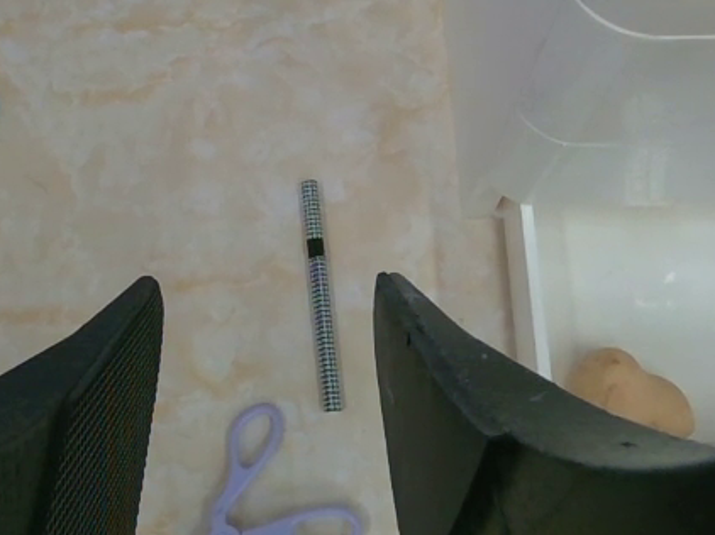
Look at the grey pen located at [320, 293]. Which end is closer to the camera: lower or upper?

lower

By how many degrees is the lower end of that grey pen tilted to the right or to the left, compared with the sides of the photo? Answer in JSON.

{"direction": "right", "degrees": 6}

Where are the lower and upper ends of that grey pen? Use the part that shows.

[332, 411] and [308, 180]

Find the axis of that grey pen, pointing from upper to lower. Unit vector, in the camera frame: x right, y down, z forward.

[0.11, 0.97, -0.20]

